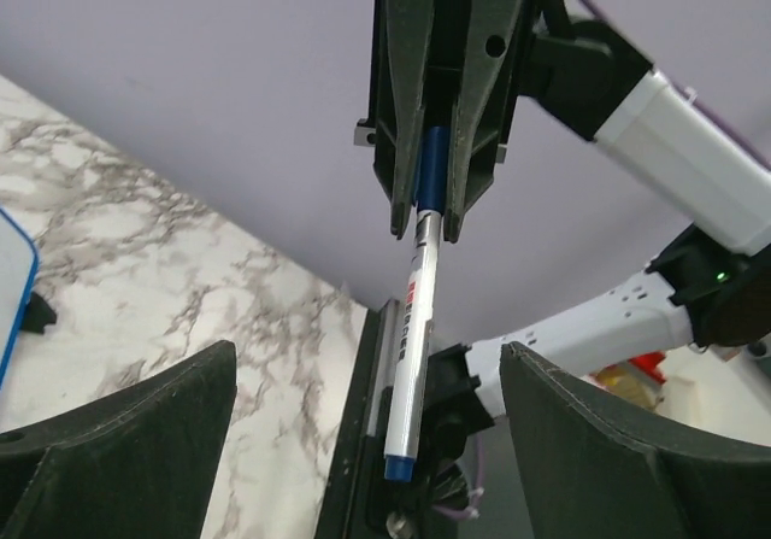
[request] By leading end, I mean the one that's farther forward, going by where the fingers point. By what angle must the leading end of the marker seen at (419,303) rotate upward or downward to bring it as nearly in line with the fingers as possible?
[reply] Turn it downward by 15 degrees
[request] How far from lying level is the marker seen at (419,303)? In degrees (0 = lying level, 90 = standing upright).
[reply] 30 degrees
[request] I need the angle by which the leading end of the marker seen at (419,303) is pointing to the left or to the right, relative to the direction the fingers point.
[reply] To the right by 8 degrees
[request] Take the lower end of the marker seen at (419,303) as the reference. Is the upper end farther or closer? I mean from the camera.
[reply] Farther
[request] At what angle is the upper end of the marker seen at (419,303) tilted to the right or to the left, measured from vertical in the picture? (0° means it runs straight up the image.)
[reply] To the right by 6 degrees
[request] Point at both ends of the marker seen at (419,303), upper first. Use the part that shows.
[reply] (438,127) and (398,480)
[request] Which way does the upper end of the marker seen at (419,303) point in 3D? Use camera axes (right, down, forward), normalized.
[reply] x=0.13, y=-0.88, z=0.46
